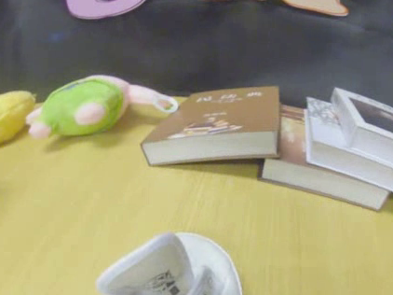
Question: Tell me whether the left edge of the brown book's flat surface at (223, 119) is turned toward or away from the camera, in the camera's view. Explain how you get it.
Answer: Normal (right, down, forward): x=-0.25, y=-0.88, z=-0.40
Result: Away from the camera

